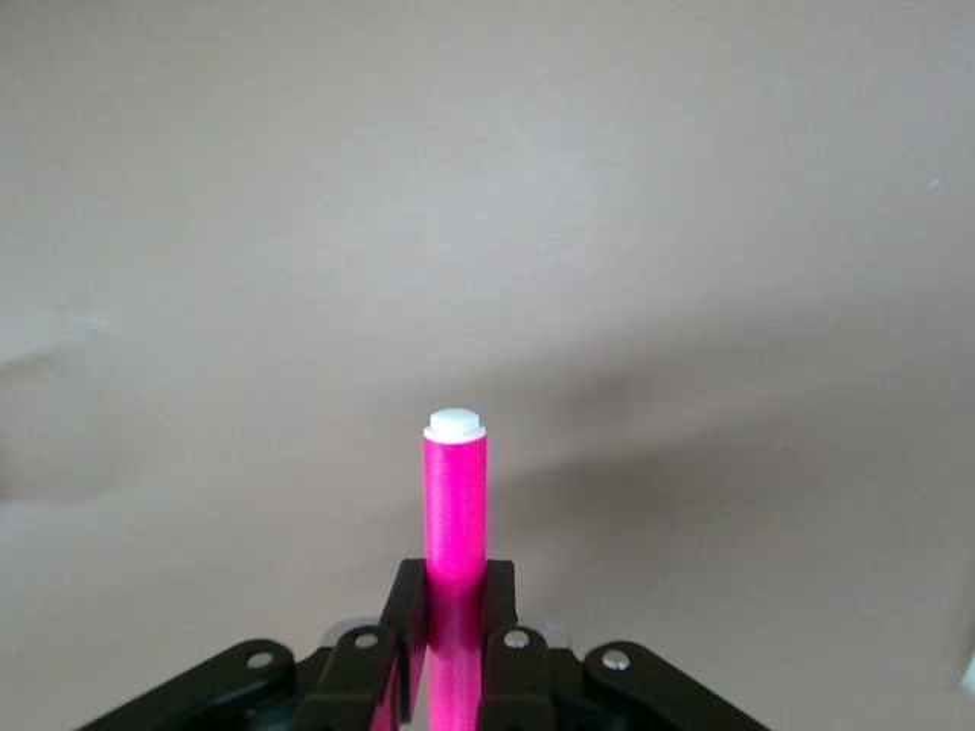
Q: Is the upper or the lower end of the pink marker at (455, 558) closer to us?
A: upper
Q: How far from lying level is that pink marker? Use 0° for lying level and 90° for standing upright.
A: 3°
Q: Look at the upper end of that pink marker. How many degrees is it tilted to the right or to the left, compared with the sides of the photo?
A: 0°
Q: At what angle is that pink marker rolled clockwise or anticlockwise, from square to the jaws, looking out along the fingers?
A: clockwise by 2°
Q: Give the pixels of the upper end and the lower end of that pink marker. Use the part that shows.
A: (455, 408) and (456, 730)
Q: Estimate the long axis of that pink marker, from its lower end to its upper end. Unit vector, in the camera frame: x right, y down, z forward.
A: x=0.01, y=-0.98, z=-0.20
